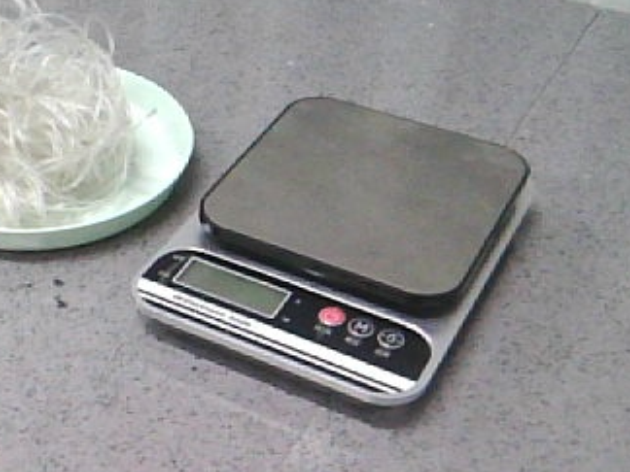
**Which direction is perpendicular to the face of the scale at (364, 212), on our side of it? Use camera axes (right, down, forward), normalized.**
x=0.13, y=-0.79, z=-0.59

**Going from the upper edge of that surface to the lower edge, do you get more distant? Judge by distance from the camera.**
No

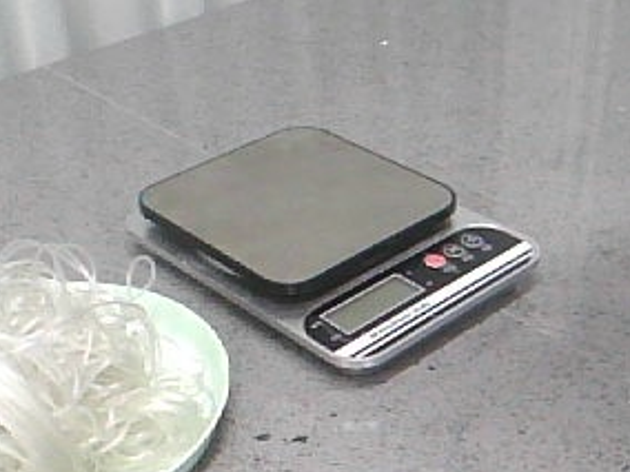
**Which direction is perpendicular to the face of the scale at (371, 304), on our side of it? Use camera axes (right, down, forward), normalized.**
x=0.03, y=-0.82, z=-0.58

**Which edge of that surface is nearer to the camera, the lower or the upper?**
Lower

